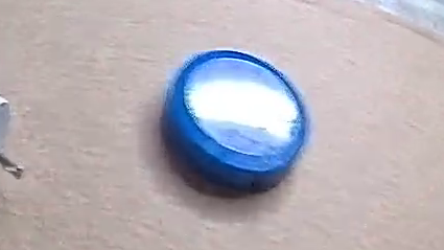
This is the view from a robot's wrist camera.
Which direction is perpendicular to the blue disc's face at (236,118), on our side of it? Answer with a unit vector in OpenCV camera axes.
[0.27, -0.56, -0.78]
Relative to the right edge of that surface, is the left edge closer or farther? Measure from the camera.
closer
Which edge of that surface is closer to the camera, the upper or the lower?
lower
